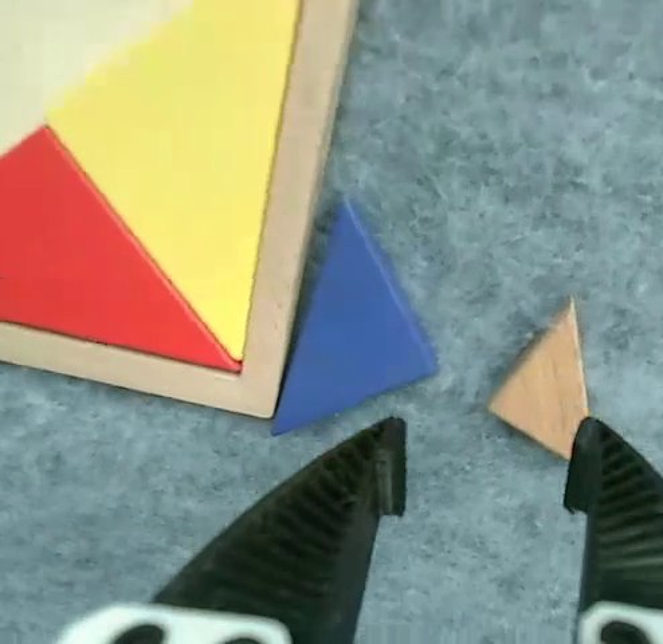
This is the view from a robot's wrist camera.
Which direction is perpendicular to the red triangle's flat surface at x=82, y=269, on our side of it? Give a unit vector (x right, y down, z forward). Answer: [-0.21, 0.37, -0.91]
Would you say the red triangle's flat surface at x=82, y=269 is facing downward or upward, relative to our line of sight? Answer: Down.
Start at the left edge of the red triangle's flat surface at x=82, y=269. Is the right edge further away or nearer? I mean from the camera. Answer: Nearer.
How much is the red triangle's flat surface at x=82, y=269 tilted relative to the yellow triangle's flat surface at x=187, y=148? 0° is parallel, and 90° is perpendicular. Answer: 1°.
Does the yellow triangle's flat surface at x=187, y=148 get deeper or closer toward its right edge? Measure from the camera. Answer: Closer.
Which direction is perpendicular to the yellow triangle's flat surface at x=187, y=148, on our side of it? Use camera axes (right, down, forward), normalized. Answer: [-0.20, 0.36, -0.91]
